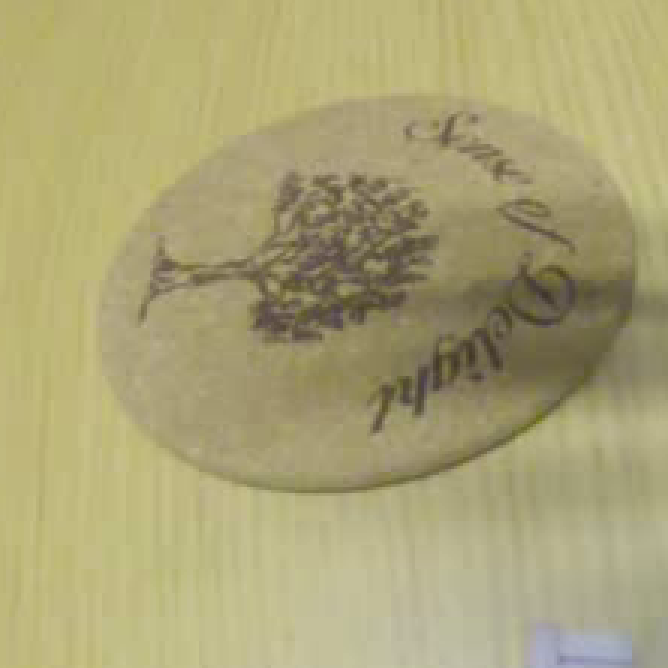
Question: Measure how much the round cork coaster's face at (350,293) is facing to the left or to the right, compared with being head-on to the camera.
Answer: 13° left

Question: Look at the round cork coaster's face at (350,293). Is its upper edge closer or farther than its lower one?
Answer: farther

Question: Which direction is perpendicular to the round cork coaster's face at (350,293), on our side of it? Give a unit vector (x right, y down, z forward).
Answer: [-0.20, -0.51, -0.84]

